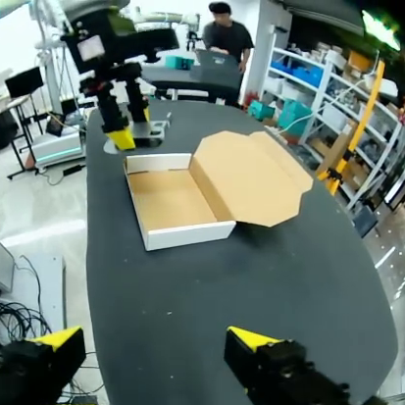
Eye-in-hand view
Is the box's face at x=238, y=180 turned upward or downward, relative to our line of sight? Up
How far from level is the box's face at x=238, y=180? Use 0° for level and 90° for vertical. 23°
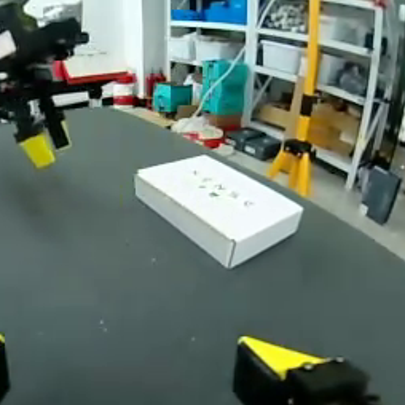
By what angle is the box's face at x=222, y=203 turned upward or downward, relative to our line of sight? 59° up
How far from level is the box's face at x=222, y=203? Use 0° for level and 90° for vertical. 1°
